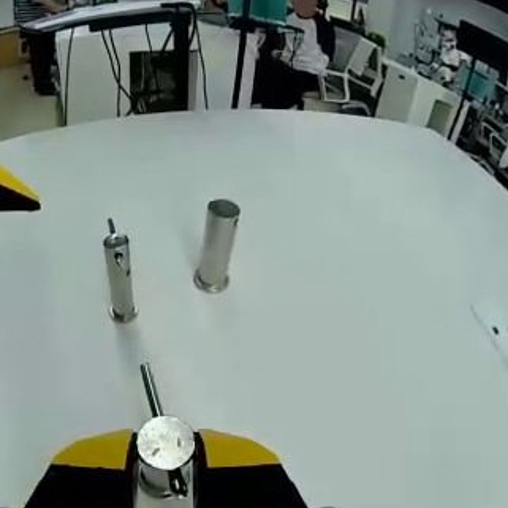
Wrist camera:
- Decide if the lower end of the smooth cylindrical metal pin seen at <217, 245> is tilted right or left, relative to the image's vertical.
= Left.
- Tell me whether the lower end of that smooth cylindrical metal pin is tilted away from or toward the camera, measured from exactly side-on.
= Away.
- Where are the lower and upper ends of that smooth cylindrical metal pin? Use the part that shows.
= <207, 291> and <226, 200>
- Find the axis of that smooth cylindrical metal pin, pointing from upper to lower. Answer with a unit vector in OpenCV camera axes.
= x=-0.23, y=0.73, z=0.64
